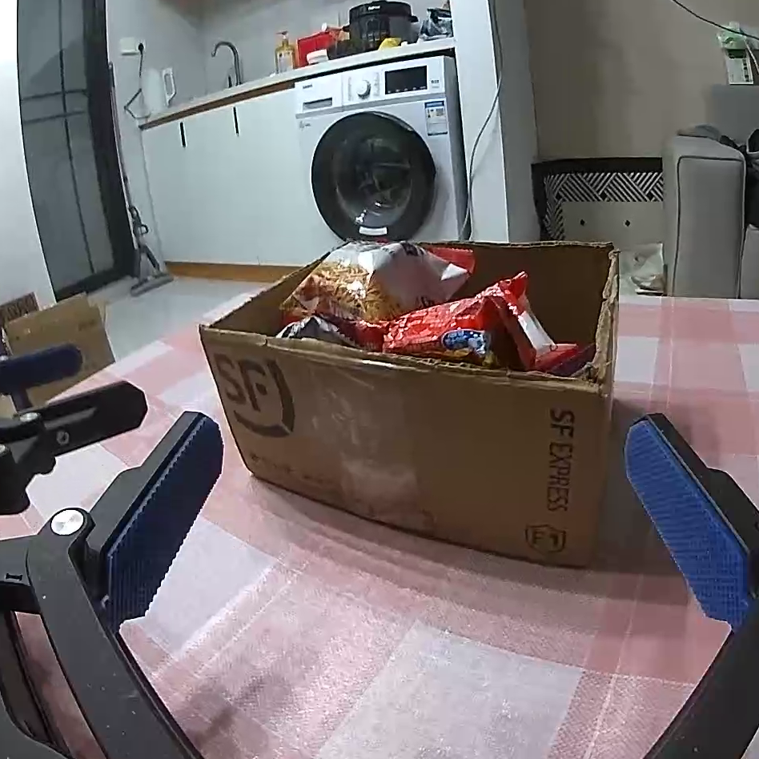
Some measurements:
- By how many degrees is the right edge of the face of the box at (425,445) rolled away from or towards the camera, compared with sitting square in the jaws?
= 26° towards the camera
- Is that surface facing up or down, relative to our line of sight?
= down
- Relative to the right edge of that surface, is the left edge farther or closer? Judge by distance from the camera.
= farther
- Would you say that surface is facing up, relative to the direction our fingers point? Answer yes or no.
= no
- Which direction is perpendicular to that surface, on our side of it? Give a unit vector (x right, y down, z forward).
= (-0.50, 0.51, -0.70)
